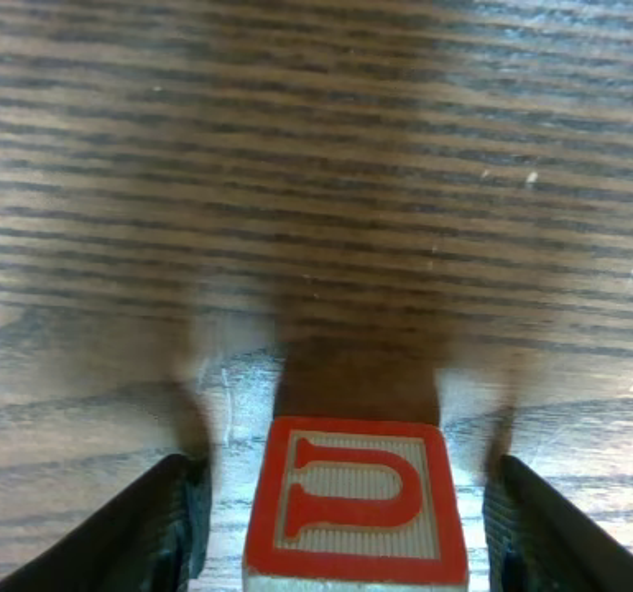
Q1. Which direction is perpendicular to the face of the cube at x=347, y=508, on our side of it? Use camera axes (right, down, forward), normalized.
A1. [0.02, -0.82, -0.58]

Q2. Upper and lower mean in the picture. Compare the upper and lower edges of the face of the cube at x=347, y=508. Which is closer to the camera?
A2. Lower.

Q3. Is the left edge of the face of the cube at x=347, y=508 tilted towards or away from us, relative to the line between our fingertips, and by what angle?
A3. 1° towards.

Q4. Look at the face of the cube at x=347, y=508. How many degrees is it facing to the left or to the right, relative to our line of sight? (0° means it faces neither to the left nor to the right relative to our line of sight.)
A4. 4° right.

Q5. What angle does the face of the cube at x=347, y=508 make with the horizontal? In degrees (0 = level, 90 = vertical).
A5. 83°.

